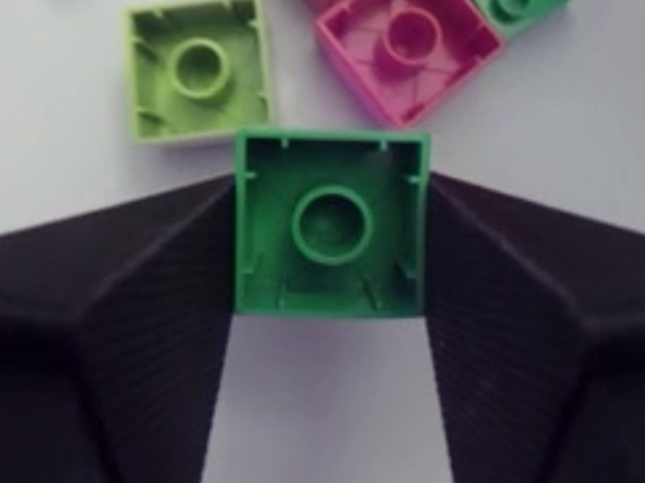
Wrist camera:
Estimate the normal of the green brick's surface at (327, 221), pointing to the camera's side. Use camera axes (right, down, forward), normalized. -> [0.01, 0.18, -0.98]
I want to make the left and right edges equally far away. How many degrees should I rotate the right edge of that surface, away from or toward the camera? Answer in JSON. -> {"turn": "toward", "degrees": 1}
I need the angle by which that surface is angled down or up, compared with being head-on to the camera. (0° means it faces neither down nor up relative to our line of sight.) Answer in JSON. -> {"direction": "down", "degrees": 8}
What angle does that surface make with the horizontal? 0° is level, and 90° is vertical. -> 5°
